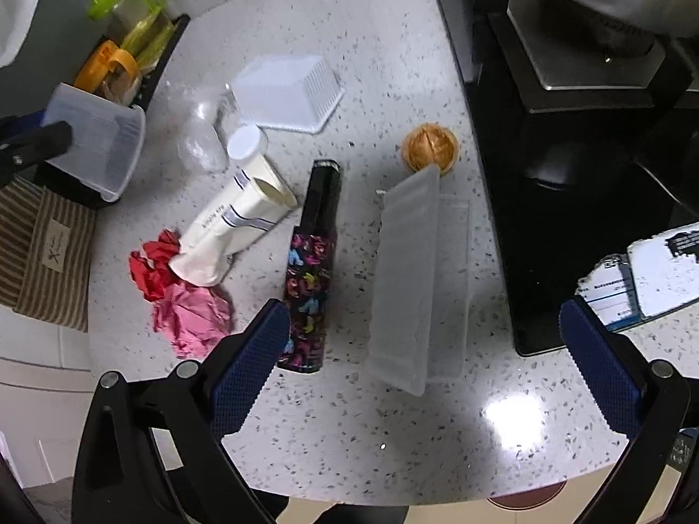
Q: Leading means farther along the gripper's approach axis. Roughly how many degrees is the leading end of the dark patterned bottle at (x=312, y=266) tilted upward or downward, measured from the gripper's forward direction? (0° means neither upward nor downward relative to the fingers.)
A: Up by 53°.
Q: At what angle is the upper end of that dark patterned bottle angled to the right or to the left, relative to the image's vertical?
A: Right by 6°.
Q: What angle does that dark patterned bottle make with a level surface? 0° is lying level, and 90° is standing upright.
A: 3°.
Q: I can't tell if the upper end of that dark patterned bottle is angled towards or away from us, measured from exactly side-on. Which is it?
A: Away.
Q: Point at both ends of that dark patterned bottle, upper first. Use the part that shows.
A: (x=328, y=158) and (x=304, y=374)
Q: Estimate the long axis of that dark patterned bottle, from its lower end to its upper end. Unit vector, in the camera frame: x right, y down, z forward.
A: (0.09, -0.97, 0.22)
